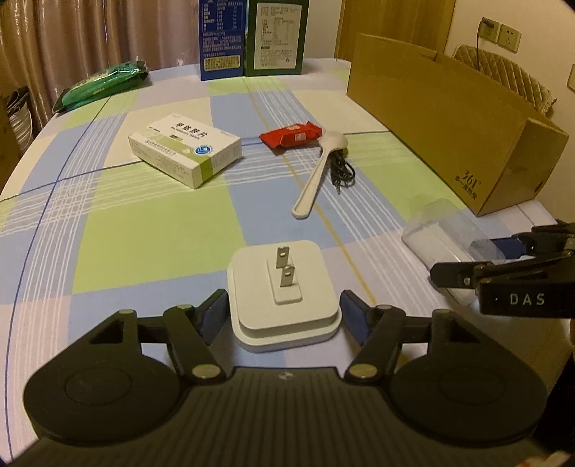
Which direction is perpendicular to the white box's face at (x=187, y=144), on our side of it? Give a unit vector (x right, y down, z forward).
x=0.10, y=-0.63, z=-0.77
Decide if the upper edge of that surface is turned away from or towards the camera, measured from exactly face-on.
away
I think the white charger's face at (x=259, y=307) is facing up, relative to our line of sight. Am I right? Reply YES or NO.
YES
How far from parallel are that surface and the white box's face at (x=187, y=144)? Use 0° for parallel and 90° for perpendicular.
3°
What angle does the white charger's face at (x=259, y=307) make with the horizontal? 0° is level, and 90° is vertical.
2°
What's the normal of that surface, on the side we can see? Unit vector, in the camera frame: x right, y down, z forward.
x=0.05, y=-0.65, z=-0.76
